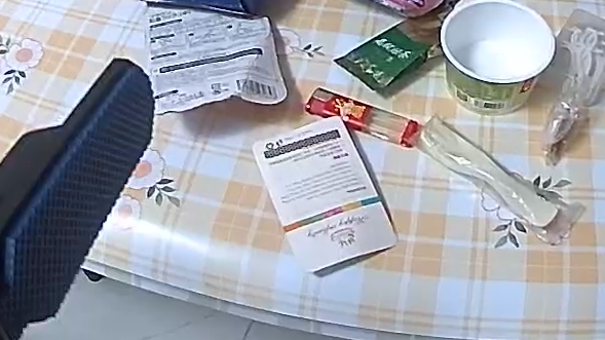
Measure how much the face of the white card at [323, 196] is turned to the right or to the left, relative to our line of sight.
4 degrees left
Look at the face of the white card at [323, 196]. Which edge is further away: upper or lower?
upper
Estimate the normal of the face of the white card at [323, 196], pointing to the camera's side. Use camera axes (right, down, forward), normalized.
(-0.08, -0.50, -0.86)
